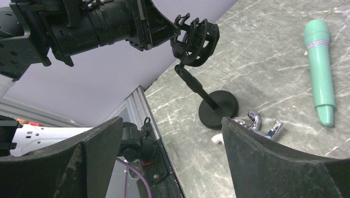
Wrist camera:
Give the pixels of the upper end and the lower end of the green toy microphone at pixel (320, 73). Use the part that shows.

(314, 19) and (326, 126)

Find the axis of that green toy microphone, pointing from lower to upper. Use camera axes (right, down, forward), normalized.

[0.17, -0.93, 0.32]

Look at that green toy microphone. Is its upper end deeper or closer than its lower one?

Deeper.

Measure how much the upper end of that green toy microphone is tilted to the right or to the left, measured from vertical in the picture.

Left by 7°.

